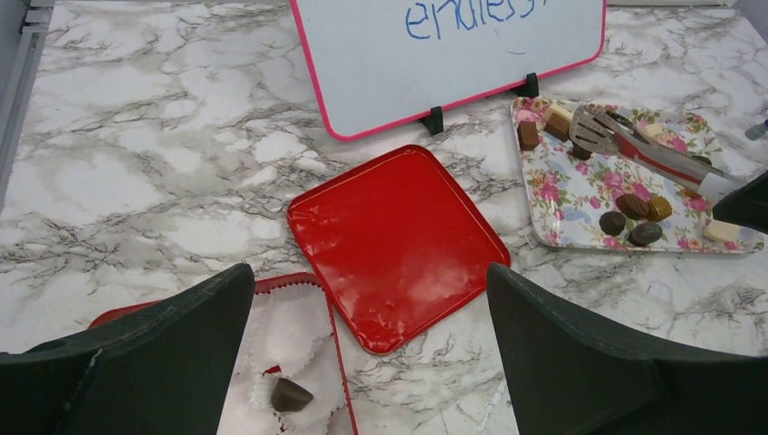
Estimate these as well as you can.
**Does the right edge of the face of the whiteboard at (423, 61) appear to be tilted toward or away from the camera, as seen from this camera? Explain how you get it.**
Normal (right, down, forward): x=0.41, y=0.34, z=-0.85
Result: away

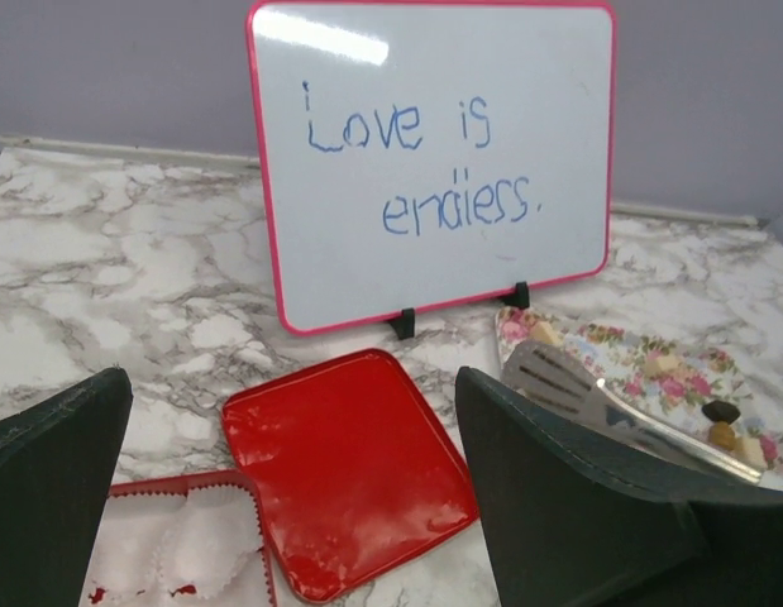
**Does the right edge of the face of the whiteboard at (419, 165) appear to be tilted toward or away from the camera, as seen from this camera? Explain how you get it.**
Normal (right, down, forward): x=0.48, y=0.19, z=-0.85
Result: away

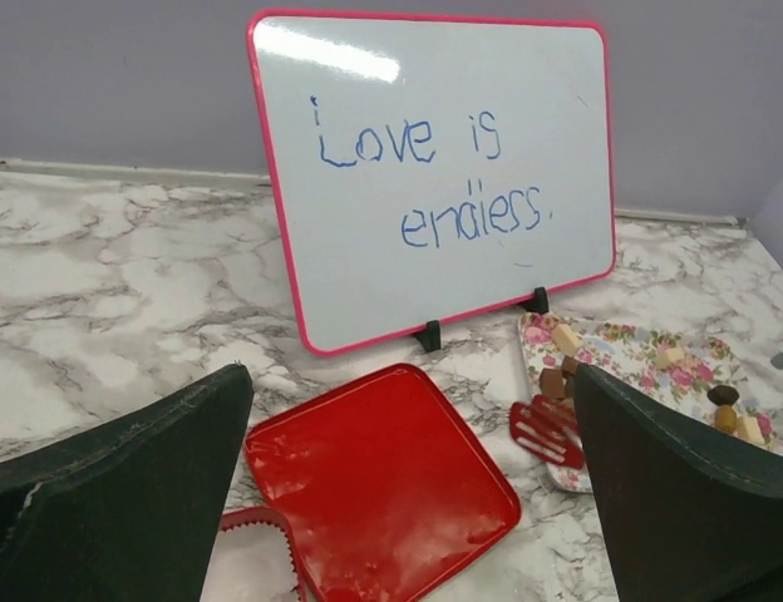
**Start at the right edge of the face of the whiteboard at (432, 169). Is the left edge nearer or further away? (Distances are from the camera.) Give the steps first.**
Normal (right, down, forward): x=0.45, y=0.13, z=-0.88
Result: nearer

